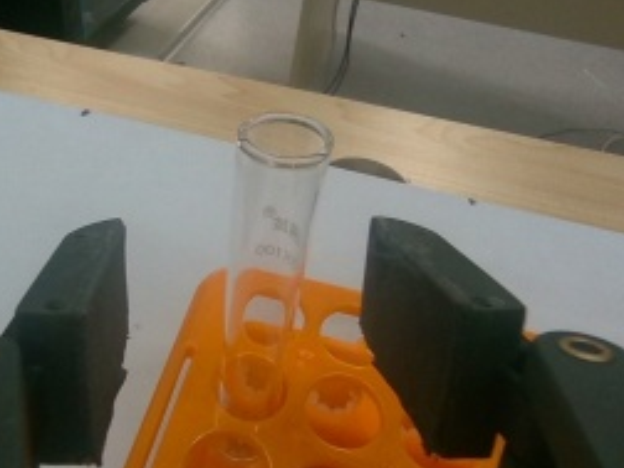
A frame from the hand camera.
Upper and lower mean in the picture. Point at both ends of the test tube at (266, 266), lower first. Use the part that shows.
(244, 417) and (288, 114)

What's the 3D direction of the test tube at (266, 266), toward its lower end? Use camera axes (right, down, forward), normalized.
(-0.15, 0.72, 0.67)

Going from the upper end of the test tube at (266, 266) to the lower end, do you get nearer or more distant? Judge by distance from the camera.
more distant

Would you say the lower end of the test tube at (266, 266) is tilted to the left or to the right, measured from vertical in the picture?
left

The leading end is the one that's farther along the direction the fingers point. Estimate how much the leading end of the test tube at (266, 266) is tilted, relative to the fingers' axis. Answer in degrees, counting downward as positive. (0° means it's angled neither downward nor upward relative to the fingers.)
61

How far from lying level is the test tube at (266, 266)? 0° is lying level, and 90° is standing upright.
88 degrees

